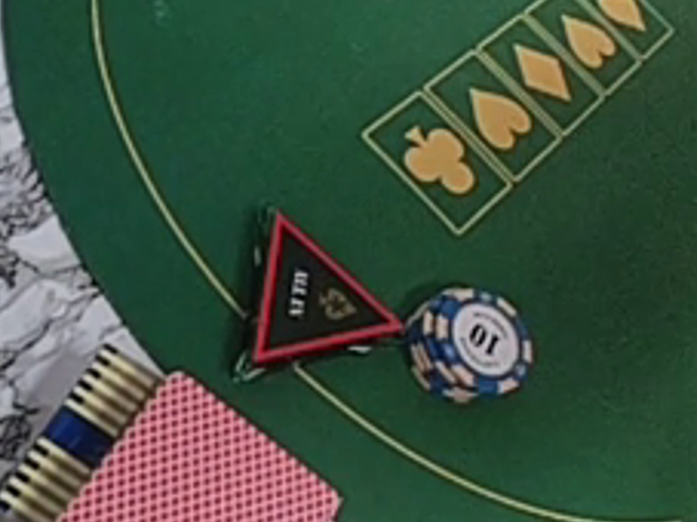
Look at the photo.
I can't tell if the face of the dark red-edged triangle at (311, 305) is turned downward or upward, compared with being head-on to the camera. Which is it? Up
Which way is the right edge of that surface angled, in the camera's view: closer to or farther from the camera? Farther
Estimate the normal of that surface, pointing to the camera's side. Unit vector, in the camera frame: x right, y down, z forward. (0.38, -0.45, -0.80)
